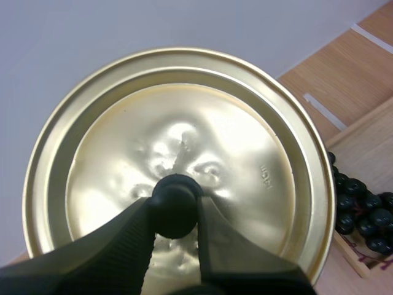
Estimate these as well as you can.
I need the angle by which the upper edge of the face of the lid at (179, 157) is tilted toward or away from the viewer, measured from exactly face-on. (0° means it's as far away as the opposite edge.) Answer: Away from the viewer by 4 degrees
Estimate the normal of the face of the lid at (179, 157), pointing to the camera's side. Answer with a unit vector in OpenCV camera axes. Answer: [-0.06, -0.11, -0.99]
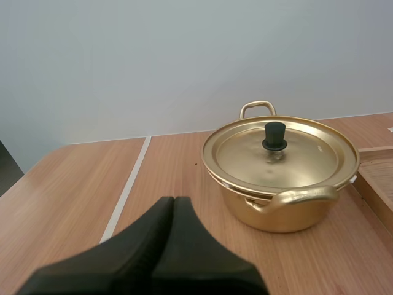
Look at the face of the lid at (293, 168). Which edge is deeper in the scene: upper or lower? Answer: The upper edge
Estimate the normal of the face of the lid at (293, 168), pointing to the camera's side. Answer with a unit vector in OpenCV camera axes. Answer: [-0.12, -0.85, -0.51]
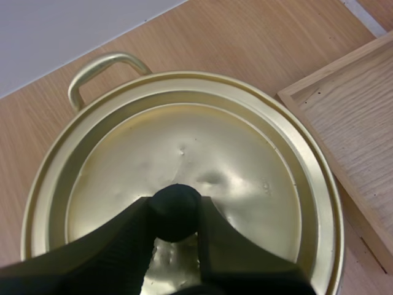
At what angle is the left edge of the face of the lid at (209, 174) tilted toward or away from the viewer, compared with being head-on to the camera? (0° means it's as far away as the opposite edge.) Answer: Away from the viewer by 3 degrees
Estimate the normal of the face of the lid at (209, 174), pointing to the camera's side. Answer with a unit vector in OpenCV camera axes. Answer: [-0.10, -0.21, -0.97]
